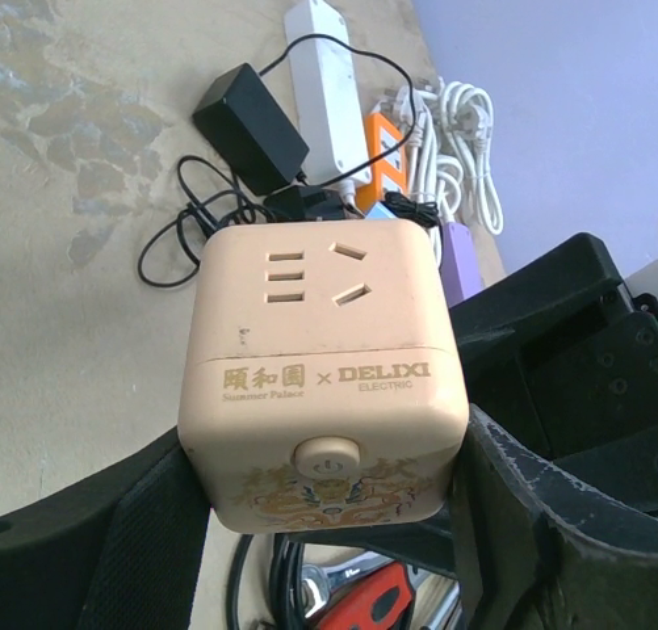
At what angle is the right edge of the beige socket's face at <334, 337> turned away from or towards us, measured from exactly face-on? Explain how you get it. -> Normal (right, down, forward): (-0.01, -0.54, -0.84)
Result: 0°
